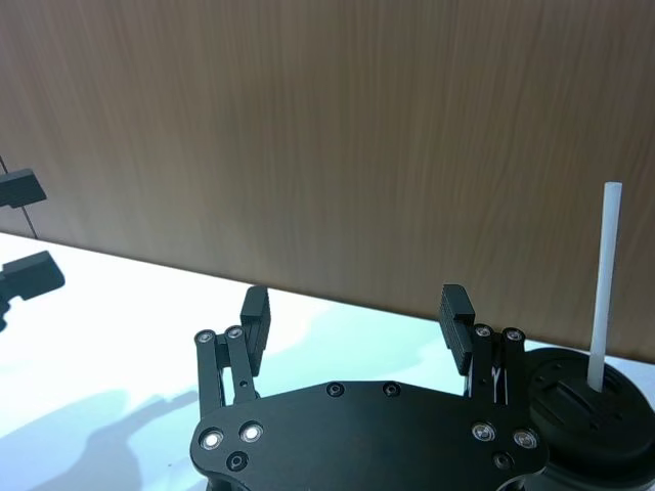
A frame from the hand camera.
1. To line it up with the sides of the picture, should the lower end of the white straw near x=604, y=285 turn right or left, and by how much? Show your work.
Ends: lower x=593, y=390; upper x=614, y=182
Result: Turn it right by 6 degrees
